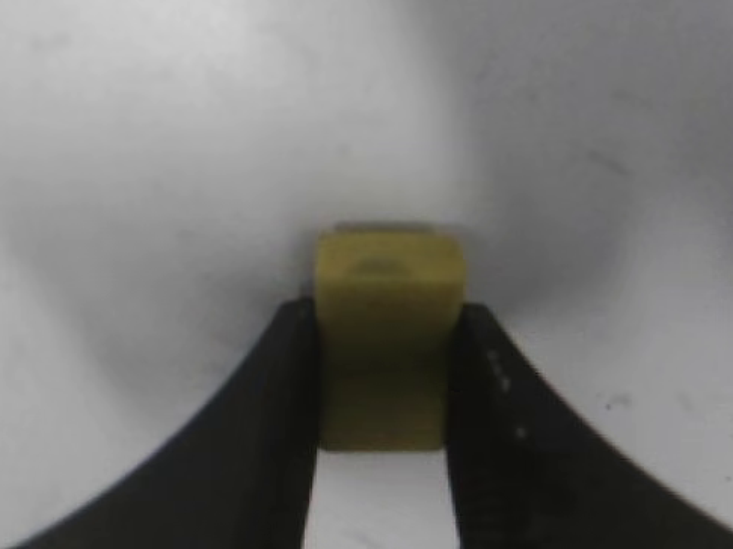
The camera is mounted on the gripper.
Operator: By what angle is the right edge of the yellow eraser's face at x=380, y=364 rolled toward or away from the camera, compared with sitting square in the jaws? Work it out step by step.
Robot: Normal (right, down, forward): (-0.02, 0.49, -0.87)
Line between the fingertips: (1.00, 0.01, 0.00)
Result: toward by 1 degree
